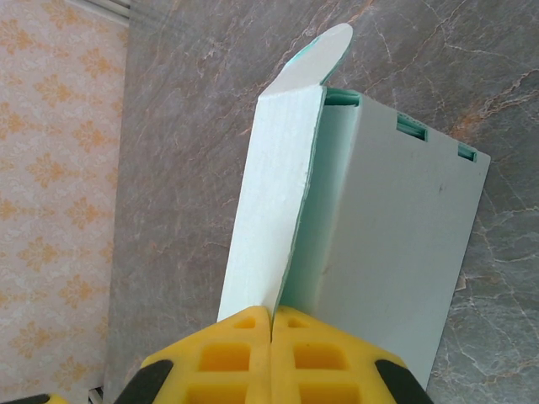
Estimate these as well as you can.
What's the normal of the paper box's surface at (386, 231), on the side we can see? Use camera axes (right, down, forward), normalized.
x=0.61, y=0.23, z=-0.76
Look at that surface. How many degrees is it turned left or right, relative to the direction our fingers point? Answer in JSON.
{"direction": "right", "degrees": 39}
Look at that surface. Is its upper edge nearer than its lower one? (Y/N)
Y
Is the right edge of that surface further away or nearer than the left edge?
Further away.
